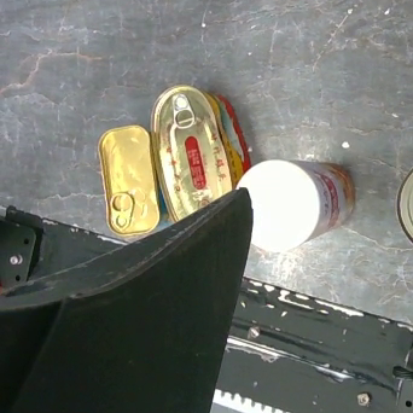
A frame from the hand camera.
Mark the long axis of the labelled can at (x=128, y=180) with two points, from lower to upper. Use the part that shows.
(x=134, y=235) and (x=122, y=126)
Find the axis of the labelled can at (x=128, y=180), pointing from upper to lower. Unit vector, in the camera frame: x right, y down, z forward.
x=0.14, y=0.99, z=0.01
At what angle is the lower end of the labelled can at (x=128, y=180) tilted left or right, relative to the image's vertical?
right by 7 deg
